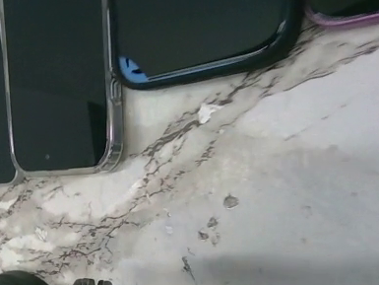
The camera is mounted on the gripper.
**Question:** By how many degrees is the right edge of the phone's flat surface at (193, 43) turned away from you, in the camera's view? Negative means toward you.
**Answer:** -28

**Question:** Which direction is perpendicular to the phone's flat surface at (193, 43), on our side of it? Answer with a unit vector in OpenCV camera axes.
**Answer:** x=-0.46, y=-0.03, z=-0.89

